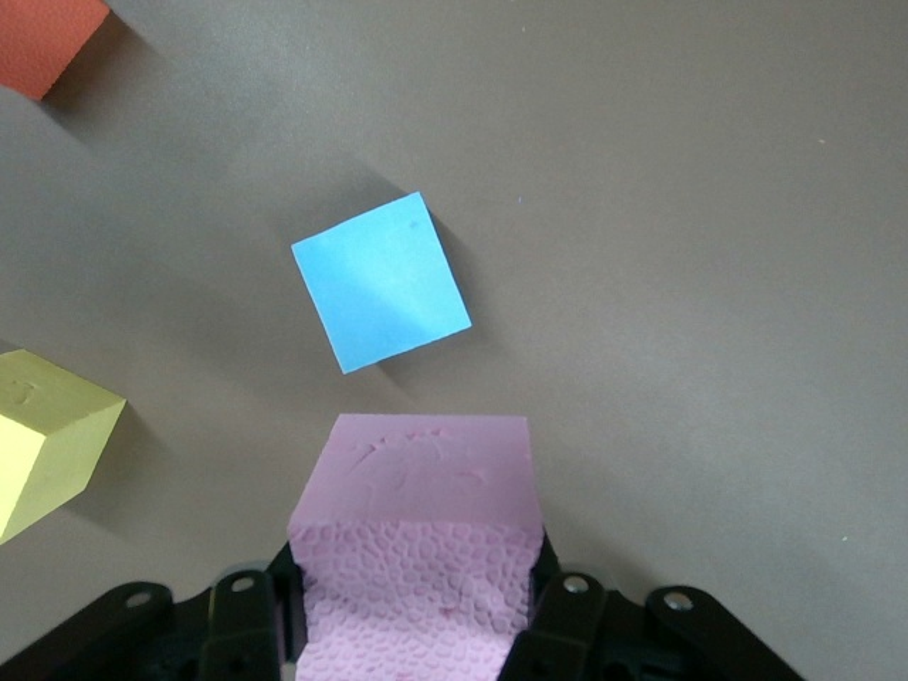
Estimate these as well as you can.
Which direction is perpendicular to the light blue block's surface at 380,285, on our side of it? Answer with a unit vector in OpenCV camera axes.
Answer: [0.01, 0.15, -0.99]
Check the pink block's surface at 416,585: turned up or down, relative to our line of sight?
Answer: down
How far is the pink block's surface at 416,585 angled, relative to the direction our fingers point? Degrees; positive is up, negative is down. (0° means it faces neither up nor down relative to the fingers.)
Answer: -9
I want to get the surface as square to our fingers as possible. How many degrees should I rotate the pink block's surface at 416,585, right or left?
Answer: turn it right by 2 degrees
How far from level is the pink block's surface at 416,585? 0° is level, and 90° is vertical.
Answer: 5 degrees
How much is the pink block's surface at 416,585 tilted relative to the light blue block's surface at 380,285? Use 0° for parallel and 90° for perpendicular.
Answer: 5 degrees
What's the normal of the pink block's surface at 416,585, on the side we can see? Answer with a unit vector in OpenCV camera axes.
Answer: [-0.03, 0.23, -0.97]
